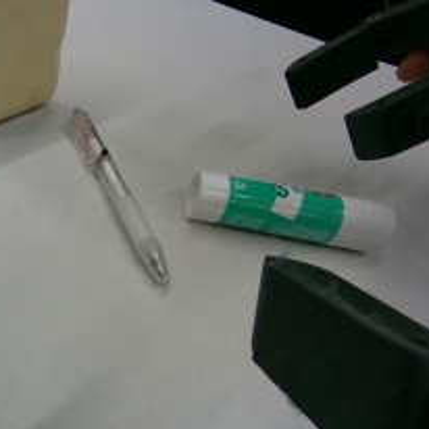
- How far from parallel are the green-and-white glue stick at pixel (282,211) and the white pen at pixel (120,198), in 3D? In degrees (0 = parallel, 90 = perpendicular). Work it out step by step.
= Ends: right (393,233); left (189,192)
Axis, left to right (right, down, forward): (0.93, 0.21, 0.29)
Other ends: upper (71,112); lower (168,283)
Other axis, lower to upper: (-0.47, -0.65, 0.59)
Result: 66 degrees
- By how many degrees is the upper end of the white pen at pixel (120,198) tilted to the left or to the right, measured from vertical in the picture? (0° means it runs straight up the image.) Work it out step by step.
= Ends: upper (71,112); lower (168,283)
Result: 30 degrees to the left
